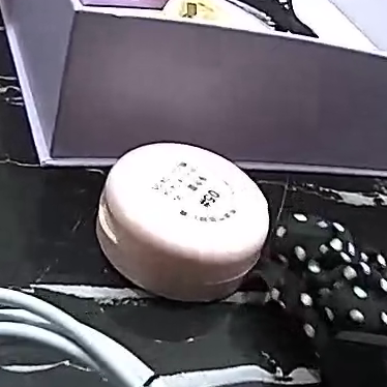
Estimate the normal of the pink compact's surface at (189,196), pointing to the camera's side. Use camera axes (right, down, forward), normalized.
x=0.27, y=-0.72, z=-0.64
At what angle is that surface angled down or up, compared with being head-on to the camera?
48° up
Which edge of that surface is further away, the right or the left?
The right edge
